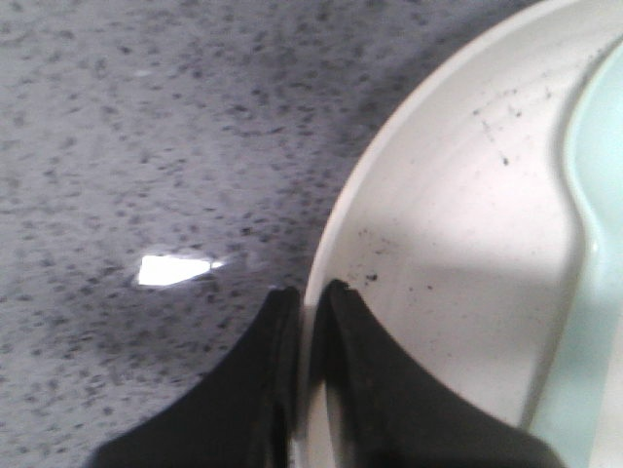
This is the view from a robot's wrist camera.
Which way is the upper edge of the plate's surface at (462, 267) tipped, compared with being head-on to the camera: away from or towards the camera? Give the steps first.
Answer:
Normal (right, down, forward): (0.04, 0.17, -0.98)
Result: towards the camera
